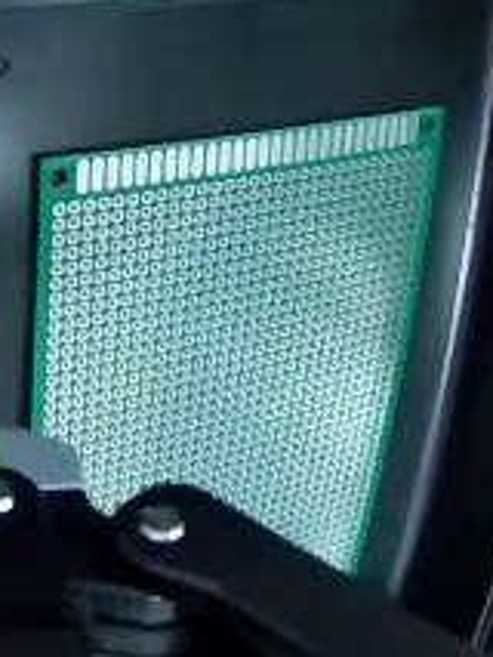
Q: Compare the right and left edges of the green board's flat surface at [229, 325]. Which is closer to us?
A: left
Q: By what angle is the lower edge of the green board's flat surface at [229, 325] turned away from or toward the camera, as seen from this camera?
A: 30° away
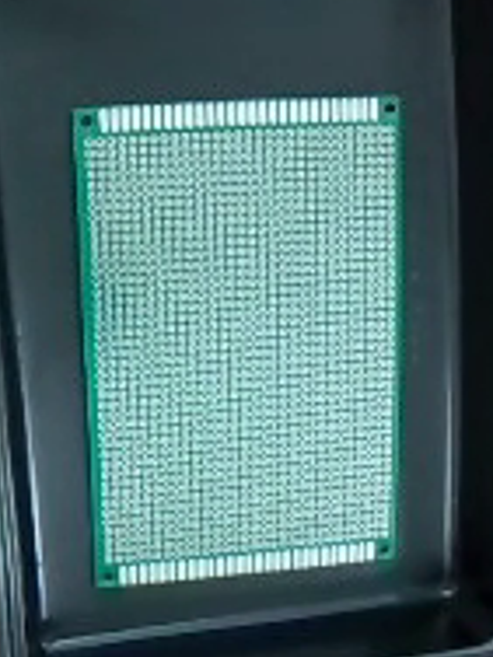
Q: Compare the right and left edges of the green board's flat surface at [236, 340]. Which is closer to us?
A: left
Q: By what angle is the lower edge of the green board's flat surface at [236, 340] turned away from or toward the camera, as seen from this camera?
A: 13° away
